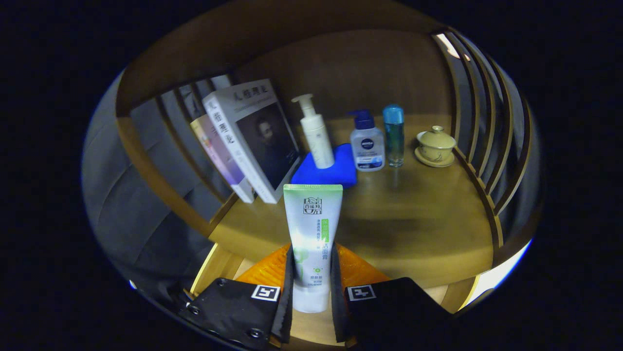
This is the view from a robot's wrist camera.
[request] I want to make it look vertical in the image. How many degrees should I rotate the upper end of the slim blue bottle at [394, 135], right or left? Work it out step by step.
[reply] Ends: upper [391, 104]; lower [394, 166]
Result: Turn it right by 3 degrees
